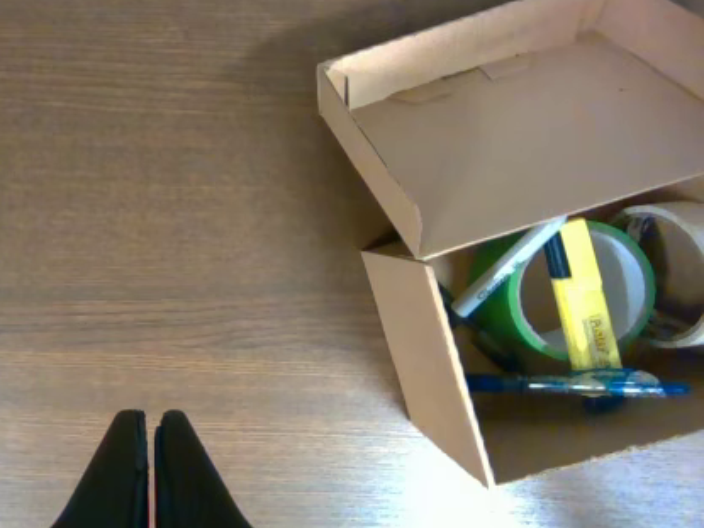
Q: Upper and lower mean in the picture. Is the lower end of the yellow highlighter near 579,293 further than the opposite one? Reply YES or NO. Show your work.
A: Ends: lower 598,368; upper 562,221
Axis, upper to lower (right, down, forward): [0.25, 0.94, 0.21]
Result: YES
